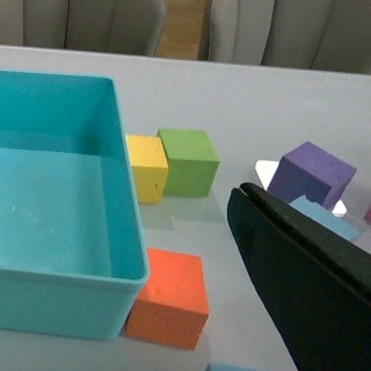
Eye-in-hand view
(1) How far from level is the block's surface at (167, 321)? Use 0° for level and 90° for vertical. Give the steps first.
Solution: Normal (right, down, forward): x=0.08, y=0.68, z=-0.73
Up: x=0.22, y=-0.74, z=-0.63
Result: 89°
